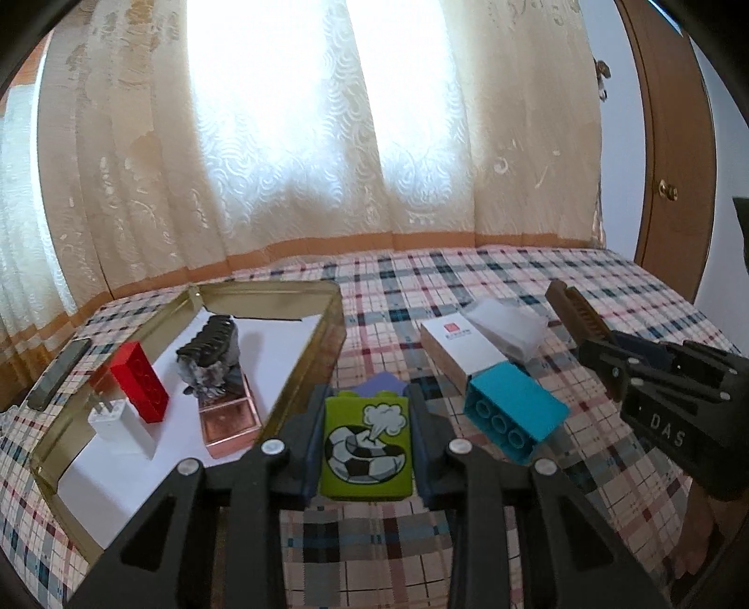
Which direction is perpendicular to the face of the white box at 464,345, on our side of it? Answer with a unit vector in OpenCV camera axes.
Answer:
x=-0.06, y=-0.87, z=-0.48
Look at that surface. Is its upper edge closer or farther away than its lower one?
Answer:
farther away
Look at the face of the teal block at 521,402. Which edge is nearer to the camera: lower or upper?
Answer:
the lower edge
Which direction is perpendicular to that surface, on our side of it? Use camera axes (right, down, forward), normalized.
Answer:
x=-0.04, y=-0.88, z=-0.48
